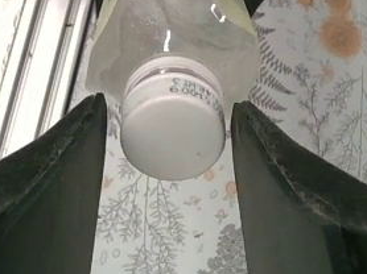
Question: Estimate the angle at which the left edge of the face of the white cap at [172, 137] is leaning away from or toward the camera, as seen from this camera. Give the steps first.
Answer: Normal (right, down, forward): x=0.02, y=0.59, z=-0.81
Result: 0°.

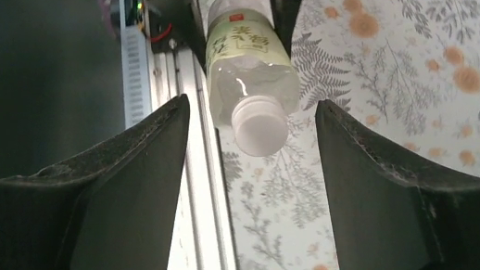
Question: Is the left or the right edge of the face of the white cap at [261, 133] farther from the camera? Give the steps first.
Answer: Normal (right, down, forward): x=0.08, y=0.56, z=-0.83
Result: The right edge.

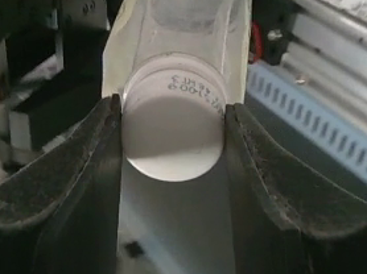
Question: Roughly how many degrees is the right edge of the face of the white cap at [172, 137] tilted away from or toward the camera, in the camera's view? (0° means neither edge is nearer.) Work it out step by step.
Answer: Normal (right, down, forward): x=-0.04, y=0.51, z=-0.86
Result: Toward the camera by 4°.

